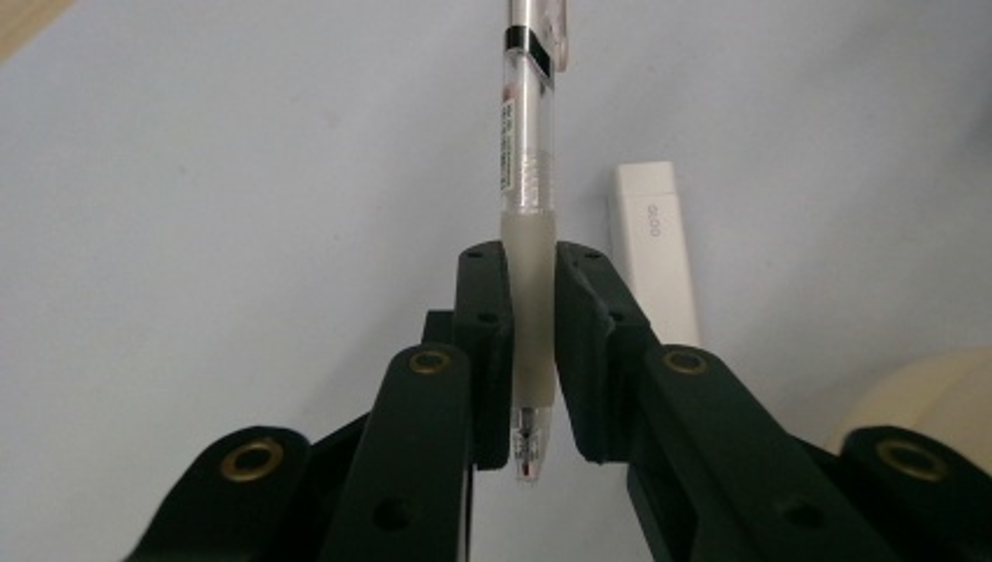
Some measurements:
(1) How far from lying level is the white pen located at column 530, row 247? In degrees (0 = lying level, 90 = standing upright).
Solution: 14°
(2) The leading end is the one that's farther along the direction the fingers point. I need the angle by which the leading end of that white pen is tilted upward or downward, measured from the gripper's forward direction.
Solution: up by 70°
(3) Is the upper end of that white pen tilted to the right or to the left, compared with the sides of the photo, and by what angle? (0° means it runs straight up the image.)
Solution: left by 1°
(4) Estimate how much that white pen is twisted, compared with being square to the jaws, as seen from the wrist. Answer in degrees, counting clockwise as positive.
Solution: -1
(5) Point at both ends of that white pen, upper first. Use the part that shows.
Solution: column 527, row 0 and column 533, row 481
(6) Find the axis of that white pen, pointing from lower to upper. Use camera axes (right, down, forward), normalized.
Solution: (-0.01, -1.00, 0.05)
